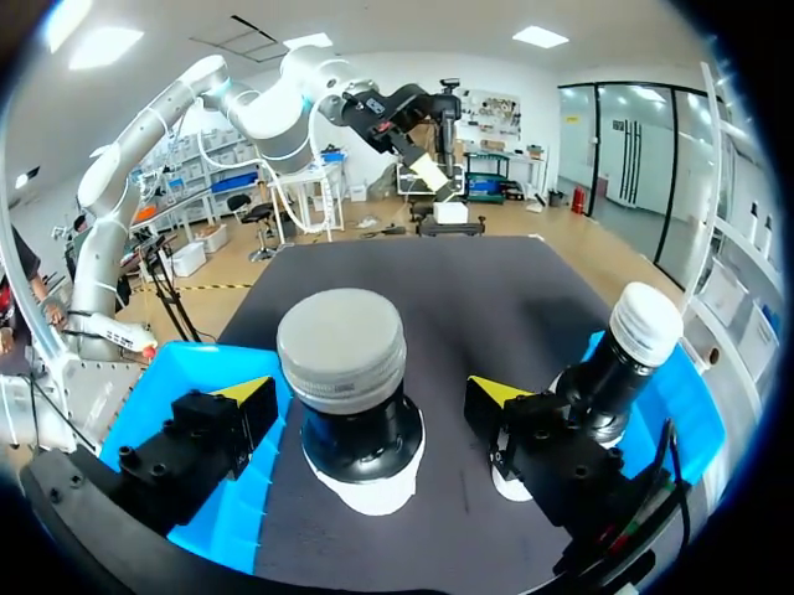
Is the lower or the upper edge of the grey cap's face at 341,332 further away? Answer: the upper edge
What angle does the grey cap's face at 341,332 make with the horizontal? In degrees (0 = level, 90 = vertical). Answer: 4°
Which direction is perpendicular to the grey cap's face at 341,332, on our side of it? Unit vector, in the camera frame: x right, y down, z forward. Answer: [-0.03, -0.77, -0.64]
